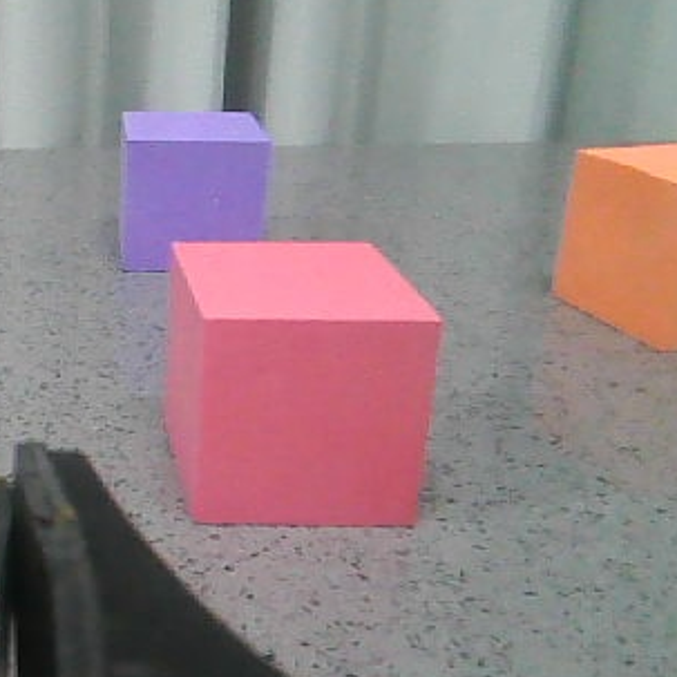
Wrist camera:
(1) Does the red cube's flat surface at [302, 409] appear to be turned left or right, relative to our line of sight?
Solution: Right.
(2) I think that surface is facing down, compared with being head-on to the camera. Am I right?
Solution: Yes.
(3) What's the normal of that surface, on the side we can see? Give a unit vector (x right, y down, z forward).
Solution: [0.24, 0.40, -0.88]
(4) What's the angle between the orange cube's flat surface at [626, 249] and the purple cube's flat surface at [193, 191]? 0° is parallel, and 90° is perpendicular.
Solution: 74°.
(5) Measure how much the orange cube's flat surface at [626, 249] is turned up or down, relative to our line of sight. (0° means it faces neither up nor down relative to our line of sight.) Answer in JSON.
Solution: {"direction": "down", "degrees": 7}
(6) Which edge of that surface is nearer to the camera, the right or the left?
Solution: Right.
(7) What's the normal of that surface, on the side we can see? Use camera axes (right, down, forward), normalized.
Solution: [-0.87, 0.11, -0.47]
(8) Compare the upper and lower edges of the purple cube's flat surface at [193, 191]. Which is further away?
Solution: Lower.
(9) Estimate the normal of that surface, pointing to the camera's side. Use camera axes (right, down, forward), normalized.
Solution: [0.22, 0.42, -0.88]
